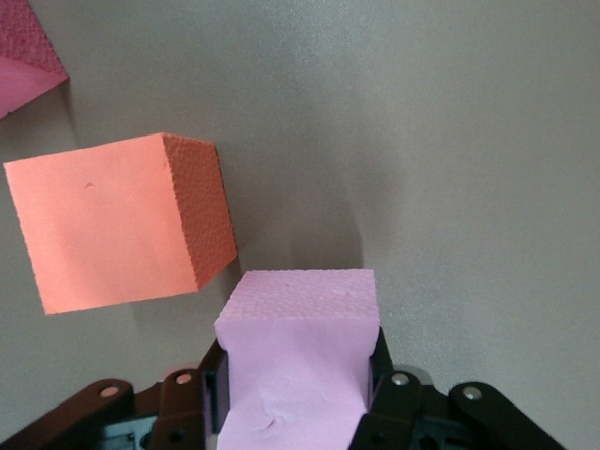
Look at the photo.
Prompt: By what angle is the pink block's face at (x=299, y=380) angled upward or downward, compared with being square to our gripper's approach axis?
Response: downward by 3 degrees

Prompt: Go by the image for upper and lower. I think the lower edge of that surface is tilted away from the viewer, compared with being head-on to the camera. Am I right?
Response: yes

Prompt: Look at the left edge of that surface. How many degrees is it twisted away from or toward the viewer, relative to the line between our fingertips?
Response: away from the viewer by 3 degrees

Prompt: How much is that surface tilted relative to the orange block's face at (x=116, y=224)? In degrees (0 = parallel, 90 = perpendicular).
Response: 2 degrees

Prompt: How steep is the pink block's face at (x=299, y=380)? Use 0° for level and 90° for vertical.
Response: 1 degree

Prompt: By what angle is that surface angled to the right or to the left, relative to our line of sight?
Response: to the left by 8 degrees

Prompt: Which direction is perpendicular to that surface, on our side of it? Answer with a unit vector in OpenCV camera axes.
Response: [-0.12, 0.17, -0.98]

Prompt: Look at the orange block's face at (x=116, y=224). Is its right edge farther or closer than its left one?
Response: closer

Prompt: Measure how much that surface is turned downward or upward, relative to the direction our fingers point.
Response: downward by 2 degrees

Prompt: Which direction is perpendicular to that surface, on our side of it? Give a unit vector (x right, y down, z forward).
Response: [-0.09, 0.16, -0.98]

